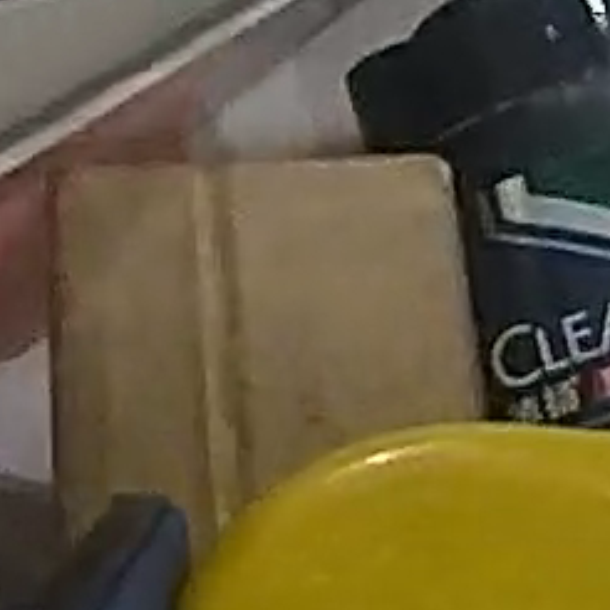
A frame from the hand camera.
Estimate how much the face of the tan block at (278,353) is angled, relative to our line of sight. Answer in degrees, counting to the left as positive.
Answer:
-3
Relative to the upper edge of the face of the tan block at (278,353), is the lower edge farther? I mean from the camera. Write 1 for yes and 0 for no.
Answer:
0
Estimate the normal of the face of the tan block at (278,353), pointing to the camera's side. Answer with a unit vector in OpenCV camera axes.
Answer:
(0.05, -0.44, -0.90)
